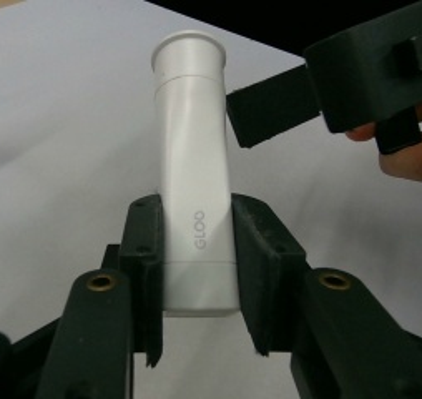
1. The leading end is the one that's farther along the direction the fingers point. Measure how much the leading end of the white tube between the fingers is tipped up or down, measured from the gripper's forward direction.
52° up.
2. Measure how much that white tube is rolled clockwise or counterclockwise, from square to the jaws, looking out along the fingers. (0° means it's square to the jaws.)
1° counterclockwise.
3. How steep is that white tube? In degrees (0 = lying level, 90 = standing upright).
23°.
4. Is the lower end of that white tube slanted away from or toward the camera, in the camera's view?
Toward the camera.
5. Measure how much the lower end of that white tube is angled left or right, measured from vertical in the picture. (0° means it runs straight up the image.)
3° right.
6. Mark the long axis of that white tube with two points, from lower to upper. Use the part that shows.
(200, 315) and (187, 30)
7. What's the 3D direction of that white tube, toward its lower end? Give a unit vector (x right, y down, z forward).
[0.06, 0.93, -0.35]
